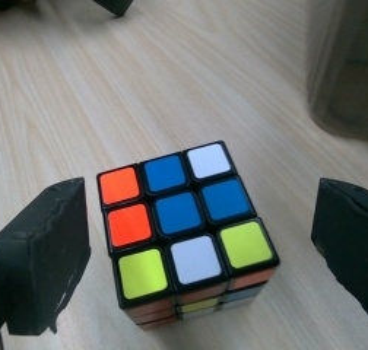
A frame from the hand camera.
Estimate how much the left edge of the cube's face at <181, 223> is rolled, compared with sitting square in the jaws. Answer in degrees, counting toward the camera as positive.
-6
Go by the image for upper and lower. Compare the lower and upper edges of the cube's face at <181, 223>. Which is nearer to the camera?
lower
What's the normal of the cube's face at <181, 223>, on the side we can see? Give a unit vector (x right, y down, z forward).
(-0.06, -0.52, -0.85)
